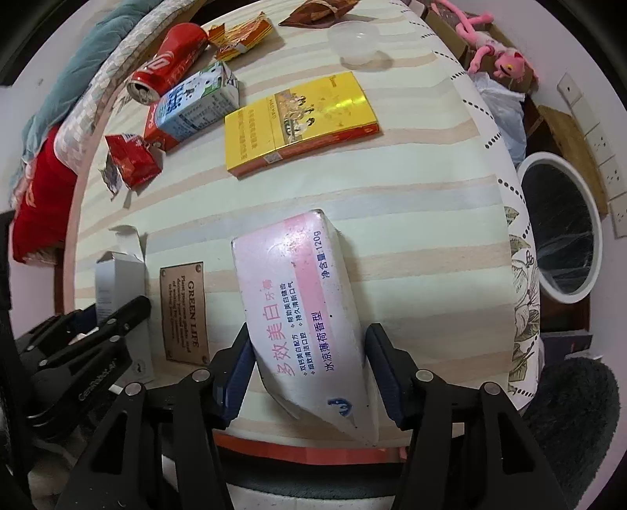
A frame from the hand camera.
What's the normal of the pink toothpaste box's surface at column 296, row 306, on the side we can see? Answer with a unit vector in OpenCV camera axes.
(-0.23, -0.16, -0.96)

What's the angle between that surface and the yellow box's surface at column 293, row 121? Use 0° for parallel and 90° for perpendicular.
3 degrees

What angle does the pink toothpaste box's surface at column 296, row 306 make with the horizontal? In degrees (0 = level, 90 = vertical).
2 degrees

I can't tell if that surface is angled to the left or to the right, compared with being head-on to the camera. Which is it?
left

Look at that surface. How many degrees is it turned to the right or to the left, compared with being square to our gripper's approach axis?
16 degrees left

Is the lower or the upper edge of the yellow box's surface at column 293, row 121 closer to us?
lower

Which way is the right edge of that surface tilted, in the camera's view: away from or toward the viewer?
toward

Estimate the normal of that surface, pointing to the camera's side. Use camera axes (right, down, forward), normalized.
(-0.25, -0.11, -0.96)

